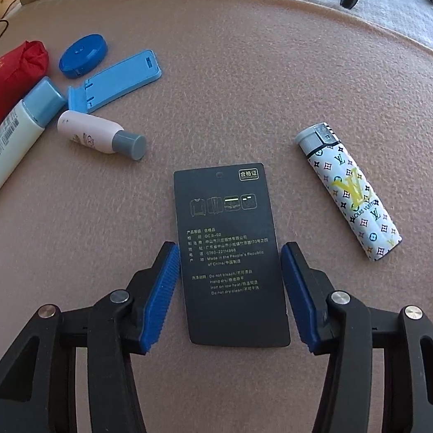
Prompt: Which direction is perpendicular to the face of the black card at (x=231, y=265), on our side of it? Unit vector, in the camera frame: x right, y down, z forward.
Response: (-0.12, -0.20, -0.97)

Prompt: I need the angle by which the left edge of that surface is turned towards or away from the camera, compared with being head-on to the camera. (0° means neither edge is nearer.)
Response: 4° away from the camera

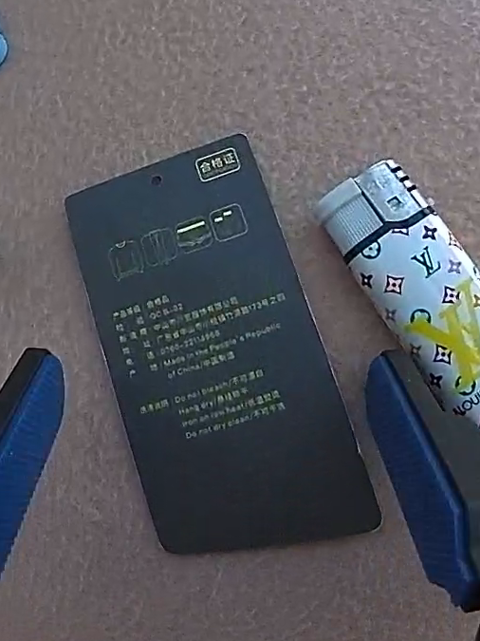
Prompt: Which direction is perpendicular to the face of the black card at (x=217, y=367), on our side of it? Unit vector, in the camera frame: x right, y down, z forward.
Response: (-0.17, -0.12, -0.98)

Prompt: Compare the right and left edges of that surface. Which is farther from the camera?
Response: the left edge

